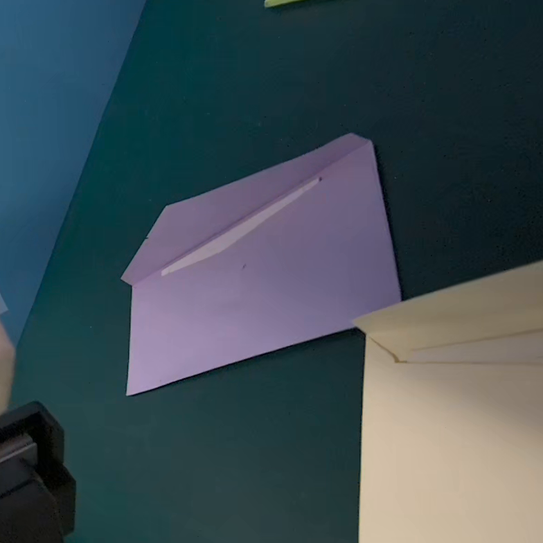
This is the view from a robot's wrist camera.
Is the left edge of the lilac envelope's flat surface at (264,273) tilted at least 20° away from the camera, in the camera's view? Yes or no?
yes
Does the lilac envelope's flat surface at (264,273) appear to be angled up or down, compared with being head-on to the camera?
up
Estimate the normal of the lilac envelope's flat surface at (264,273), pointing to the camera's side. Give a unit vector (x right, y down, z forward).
x=-0.62, y=-0.34, z=-0.71
